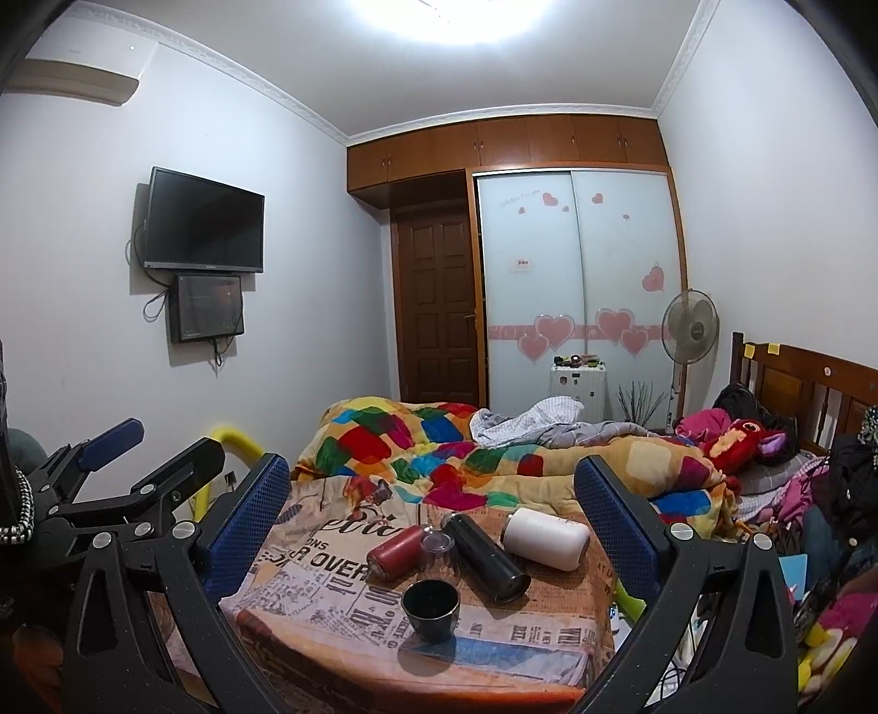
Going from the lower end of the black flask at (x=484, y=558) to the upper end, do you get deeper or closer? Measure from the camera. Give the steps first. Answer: Ends: upper (x=452, y=515); lower (x=518, y=599)
Axis, lower to upper (right, down, forward): [-0.39, -0.20, 0.90]
Result: Deeper
